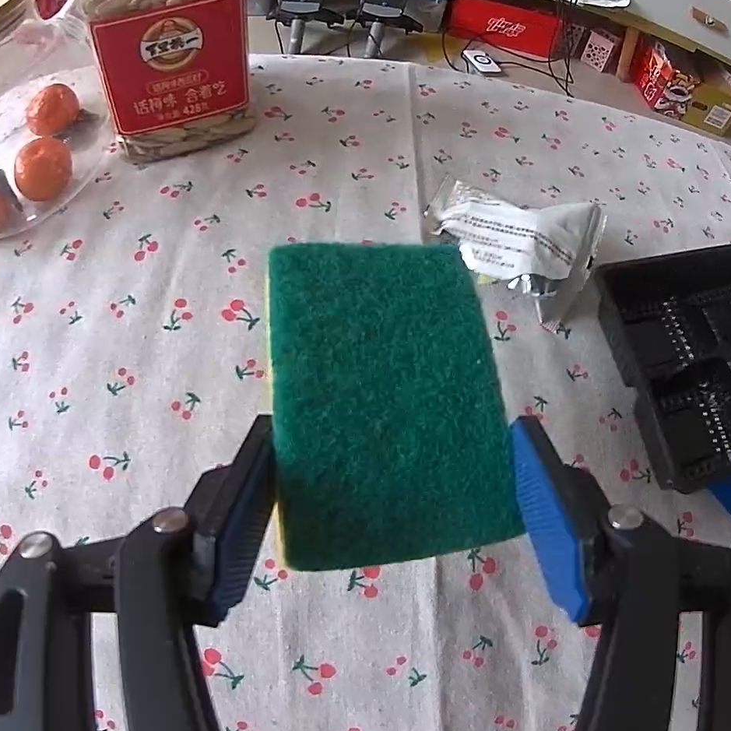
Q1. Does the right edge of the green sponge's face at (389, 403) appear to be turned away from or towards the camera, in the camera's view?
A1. away

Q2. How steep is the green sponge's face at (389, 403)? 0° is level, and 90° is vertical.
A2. 5°

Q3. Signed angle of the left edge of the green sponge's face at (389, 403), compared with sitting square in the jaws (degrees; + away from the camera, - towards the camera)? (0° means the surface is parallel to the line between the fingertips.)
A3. -11

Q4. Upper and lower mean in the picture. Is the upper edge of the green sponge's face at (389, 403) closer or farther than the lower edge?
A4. farther

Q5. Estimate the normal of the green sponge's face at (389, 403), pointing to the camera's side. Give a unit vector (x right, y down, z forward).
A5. [0.14, -0.35, -0.93]

